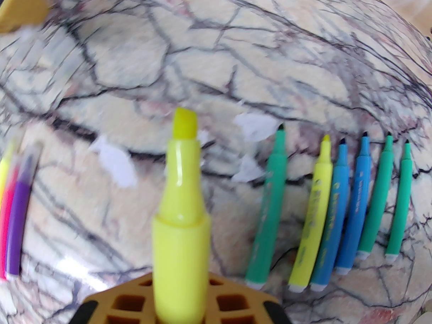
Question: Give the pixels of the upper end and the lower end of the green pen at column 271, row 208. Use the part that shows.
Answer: column 280, row 124 and column 253, row 288

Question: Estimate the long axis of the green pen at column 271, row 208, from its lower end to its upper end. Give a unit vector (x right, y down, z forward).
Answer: [0.18, -0.95, 0.26]

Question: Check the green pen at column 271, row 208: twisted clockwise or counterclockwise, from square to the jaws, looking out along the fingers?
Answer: CW.

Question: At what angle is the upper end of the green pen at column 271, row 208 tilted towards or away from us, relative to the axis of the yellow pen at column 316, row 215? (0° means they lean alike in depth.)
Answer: 1° towards.

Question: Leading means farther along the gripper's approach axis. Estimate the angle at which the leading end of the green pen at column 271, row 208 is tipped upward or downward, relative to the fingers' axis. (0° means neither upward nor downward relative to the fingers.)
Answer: 45° up.

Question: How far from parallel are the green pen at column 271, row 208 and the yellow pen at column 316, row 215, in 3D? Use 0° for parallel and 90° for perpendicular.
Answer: 4°.

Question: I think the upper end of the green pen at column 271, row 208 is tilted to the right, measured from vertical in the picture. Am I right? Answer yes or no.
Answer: Yes.

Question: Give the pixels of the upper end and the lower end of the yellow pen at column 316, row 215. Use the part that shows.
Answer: column 326, row 134 and column 294, row 292

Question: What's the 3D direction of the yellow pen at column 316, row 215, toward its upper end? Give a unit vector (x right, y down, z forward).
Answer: [0.25, -0.93, 0.26]

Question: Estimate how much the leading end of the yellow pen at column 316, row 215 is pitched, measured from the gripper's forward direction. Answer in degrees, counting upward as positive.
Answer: 45

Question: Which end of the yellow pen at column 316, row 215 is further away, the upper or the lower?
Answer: Upper.

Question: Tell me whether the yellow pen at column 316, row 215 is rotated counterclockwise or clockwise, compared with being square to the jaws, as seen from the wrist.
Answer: CW.

